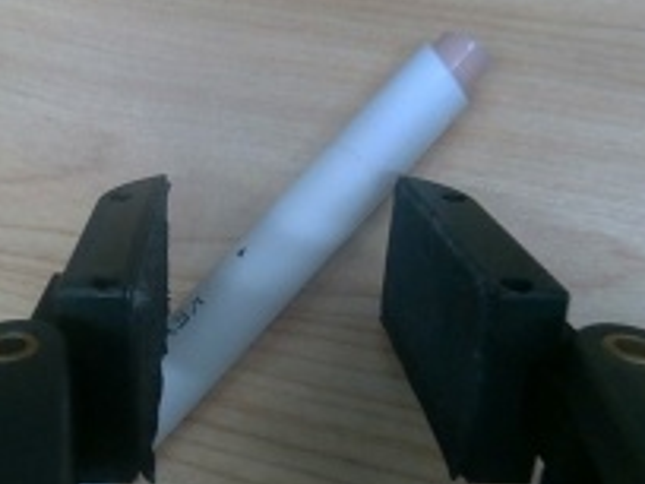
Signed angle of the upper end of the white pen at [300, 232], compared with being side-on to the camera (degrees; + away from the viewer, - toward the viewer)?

10

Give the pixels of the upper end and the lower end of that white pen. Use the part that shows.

[471, 39] and [135, 418]

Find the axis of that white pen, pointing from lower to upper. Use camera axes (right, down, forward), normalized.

(0.65, -0.74, 0.17)

